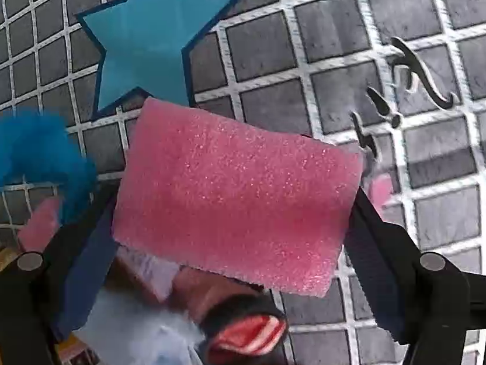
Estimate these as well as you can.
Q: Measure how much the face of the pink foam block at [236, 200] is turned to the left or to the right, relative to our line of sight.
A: To the left by 2 degrees.
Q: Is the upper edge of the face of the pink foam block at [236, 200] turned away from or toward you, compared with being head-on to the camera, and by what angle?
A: Toward me by 5 degrees.
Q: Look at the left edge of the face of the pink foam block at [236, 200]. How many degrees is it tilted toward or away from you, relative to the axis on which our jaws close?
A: Away from me by 3 degrees.
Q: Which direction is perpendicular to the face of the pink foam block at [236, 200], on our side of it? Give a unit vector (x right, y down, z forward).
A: x=-0.01, y=0.03, z=-1.00
